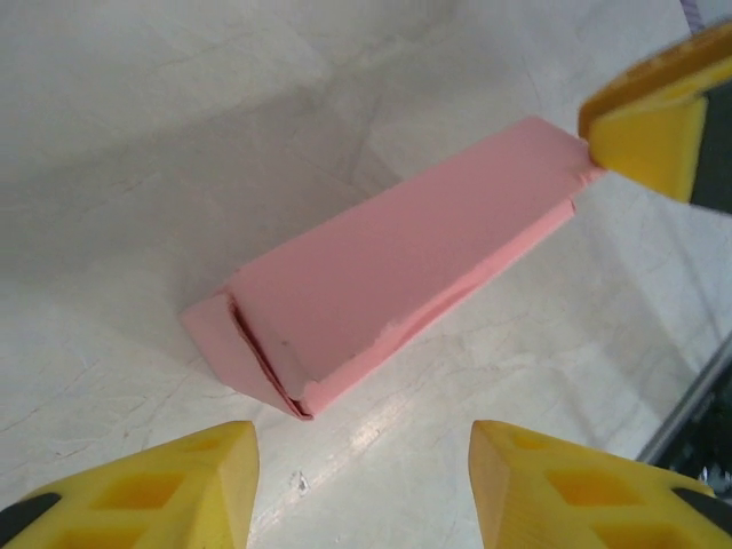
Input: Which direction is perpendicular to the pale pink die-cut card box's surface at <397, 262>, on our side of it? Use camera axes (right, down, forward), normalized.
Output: x=0.14, y=-0.53, z=-0.84
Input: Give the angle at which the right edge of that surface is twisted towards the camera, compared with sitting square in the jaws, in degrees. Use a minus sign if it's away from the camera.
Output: -8
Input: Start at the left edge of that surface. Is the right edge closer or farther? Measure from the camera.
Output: Farther
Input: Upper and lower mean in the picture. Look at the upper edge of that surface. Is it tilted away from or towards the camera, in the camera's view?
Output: Away
